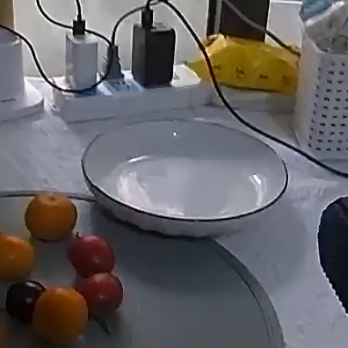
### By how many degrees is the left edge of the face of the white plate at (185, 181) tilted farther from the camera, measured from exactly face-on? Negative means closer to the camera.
-7

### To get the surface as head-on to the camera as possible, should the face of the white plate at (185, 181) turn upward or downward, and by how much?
Turn it 57 deg downward

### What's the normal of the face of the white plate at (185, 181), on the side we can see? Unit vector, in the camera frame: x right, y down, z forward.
x=0.06, y=-0.85, z=-0.53

